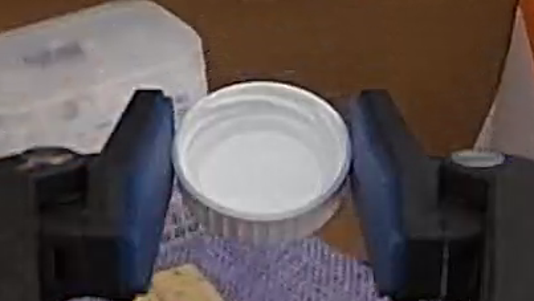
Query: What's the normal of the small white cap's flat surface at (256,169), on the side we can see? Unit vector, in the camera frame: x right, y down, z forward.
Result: [-0.07, -0.46, -0.89]
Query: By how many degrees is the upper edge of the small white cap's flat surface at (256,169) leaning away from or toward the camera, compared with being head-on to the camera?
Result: 26 deg away
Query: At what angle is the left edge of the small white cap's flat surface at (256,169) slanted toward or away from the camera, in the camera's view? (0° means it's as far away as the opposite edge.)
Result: 5 deg away
